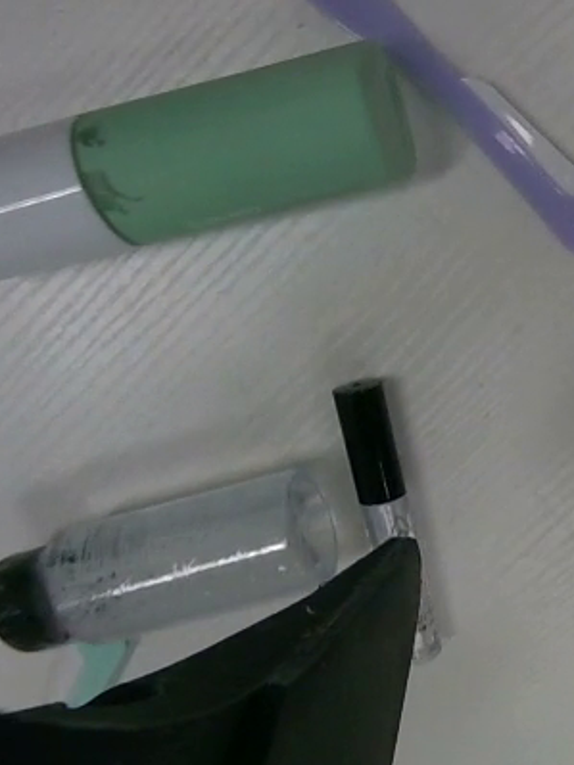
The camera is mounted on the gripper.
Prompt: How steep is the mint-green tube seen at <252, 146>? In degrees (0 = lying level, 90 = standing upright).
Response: 1 degree.

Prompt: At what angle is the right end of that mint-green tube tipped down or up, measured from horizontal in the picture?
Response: Up by 15 degrees.

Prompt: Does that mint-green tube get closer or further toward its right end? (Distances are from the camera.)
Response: Closer.

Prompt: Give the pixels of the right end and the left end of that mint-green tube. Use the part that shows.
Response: <405, 105> and <87, 192>

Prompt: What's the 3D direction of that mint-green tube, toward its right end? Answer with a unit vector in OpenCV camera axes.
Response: [0.91, -0.26, -0.32]

